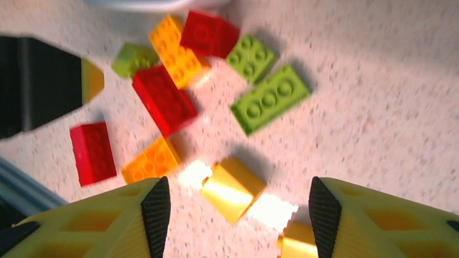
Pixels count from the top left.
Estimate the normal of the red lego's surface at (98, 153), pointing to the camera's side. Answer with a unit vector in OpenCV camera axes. x=0.84, y=-0.24, z=-0.48
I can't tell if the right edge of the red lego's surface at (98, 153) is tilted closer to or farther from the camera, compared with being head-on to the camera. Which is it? Farther.
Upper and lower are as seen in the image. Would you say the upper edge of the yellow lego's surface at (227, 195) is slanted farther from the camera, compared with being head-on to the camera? No.
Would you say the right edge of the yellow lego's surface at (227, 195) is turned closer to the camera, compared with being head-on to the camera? Yes.
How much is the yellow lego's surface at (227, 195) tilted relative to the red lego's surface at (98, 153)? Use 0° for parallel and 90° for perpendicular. 87°.
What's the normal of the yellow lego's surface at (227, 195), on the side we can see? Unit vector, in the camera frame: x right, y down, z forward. x=-0.41, y=0.10, z=-0.91
